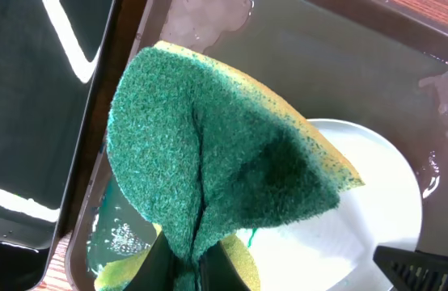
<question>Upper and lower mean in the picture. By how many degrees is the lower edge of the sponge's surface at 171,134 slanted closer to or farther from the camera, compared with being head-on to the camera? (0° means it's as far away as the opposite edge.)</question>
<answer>5° closer.</answer>
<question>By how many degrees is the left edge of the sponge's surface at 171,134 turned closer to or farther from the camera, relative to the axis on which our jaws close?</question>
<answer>7° farther.</answer>
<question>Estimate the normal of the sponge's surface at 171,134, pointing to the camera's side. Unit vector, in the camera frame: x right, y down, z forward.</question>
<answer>(0.02, -0.04, -1.00)</answer>
